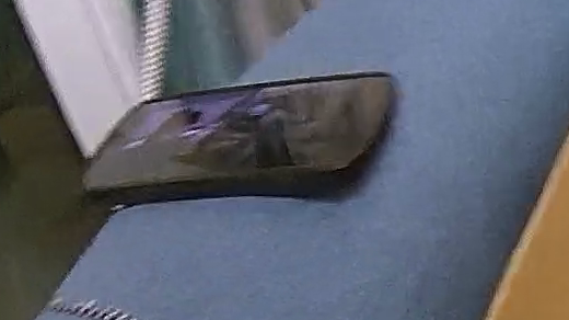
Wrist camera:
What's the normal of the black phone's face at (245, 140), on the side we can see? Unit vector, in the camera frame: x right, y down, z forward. [-0.29, -0.79, -0.54]
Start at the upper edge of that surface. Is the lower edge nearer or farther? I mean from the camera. Nearer.
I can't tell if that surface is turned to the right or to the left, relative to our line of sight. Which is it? Left.
